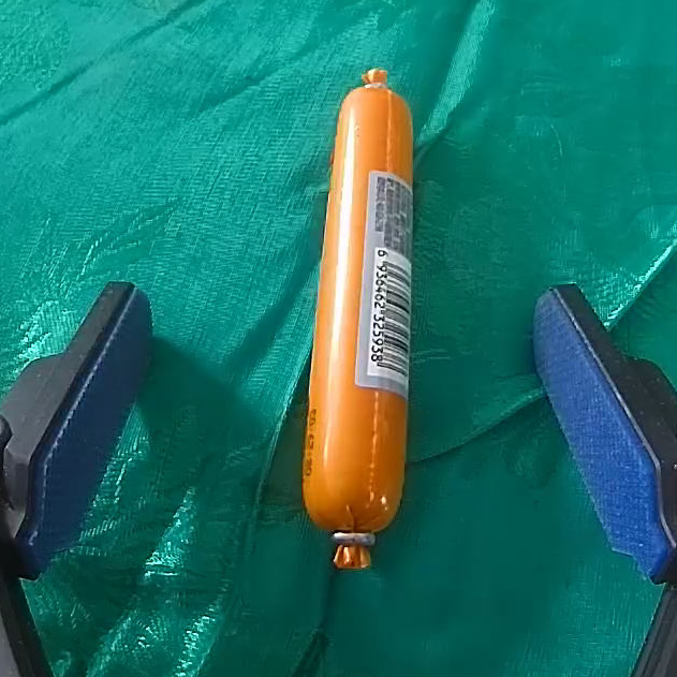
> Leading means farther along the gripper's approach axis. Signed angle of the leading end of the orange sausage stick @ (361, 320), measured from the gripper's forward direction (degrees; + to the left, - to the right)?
-5
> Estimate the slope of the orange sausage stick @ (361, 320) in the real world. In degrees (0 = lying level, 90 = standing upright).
2 degrees
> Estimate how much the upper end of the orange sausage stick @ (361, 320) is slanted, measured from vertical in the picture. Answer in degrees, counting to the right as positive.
3
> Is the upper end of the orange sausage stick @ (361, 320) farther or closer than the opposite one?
Farther
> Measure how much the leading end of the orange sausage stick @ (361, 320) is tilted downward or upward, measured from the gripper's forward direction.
Up by 34 degrees
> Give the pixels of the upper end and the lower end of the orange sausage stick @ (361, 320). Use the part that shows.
(373, 69) and (346, 568)
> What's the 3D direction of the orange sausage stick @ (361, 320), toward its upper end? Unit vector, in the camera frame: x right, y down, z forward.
[0.07, -0.92, 0.38]
